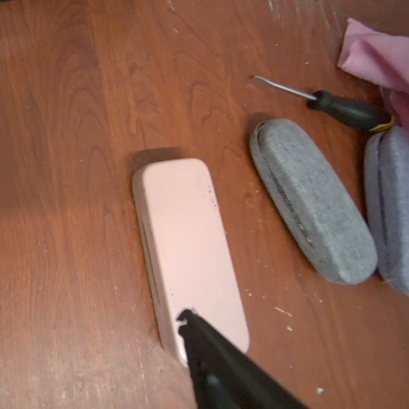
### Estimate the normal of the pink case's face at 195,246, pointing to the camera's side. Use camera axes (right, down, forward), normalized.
[0.58, -0.11, -0.81]

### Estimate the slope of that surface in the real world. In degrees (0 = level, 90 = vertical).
1 degree

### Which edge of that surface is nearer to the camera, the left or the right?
the left edge

